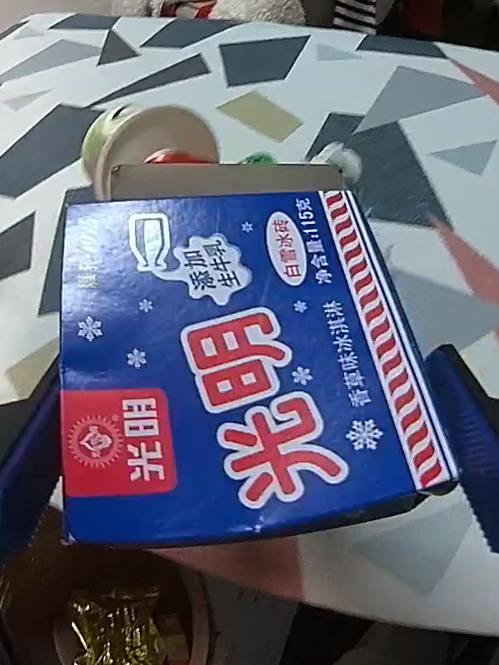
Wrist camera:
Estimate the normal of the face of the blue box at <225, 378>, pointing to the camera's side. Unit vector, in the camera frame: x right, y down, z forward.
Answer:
x=0.07, y=-0.41, z=-0.91
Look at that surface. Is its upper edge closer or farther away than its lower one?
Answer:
Farther away.
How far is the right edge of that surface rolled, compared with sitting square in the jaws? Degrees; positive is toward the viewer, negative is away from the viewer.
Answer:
-5
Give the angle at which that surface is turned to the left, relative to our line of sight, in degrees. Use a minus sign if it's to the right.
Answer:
-2
